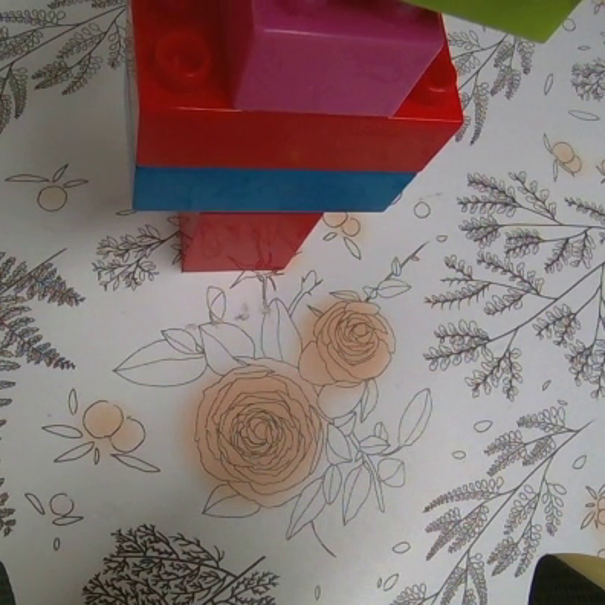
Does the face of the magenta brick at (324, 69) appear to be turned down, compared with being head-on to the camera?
Yes.
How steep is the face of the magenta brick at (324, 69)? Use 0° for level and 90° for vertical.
86°.
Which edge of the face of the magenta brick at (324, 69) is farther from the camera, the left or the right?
The right edge.
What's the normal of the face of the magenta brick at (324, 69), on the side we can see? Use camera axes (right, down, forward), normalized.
[0.14, 0.92, -0.36]
